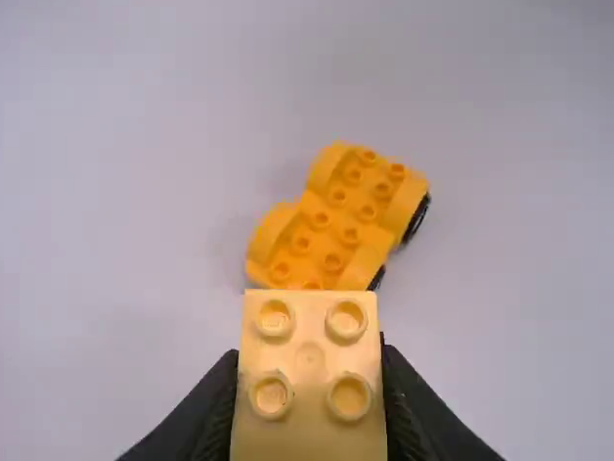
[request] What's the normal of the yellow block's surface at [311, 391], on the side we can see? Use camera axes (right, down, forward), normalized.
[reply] [-0.01, -0.42, -0.91]
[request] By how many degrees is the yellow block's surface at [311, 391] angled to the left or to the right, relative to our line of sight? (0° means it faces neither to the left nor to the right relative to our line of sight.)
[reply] 0°.
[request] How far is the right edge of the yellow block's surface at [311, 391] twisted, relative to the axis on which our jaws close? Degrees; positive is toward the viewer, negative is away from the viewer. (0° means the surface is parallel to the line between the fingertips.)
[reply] 0
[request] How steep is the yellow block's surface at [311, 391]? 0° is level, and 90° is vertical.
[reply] 8°.
